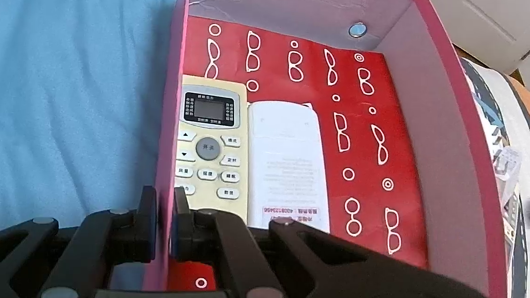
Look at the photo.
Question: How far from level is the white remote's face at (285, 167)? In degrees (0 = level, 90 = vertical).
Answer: 2 degrees

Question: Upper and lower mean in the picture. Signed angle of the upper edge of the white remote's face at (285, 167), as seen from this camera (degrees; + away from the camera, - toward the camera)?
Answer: 25

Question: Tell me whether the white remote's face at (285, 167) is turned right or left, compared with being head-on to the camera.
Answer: right

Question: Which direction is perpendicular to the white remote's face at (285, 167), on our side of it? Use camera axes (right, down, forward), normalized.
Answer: (0.42, -0.42, -0.81)

